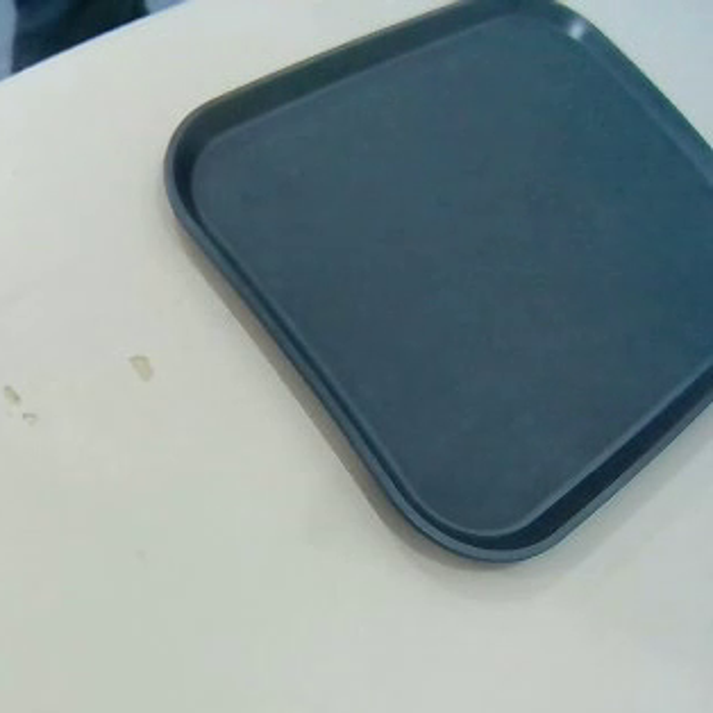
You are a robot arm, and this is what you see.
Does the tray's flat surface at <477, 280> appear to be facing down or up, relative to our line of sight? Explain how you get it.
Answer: Normal (right, down, forward): x=0.24, y=-0.43, z=-0.87
Result: Up.
